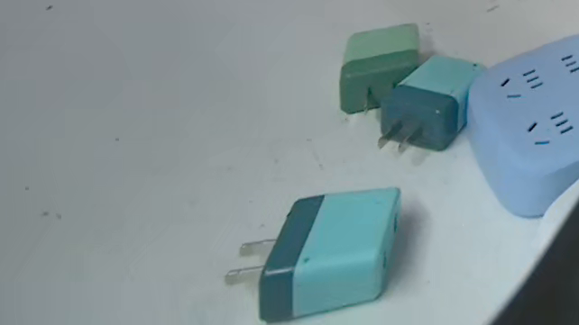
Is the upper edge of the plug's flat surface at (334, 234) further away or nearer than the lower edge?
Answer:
Further away
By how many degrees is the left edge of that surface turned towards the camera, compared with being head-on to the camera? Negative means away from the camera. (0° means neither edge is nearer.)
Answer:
-10
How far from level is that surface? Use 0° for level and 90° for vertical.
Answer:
2 degrees
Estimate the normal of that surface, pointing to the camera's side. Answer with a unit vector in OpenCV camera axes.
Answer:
x=-0.14, y=-0.73, z=-0.67
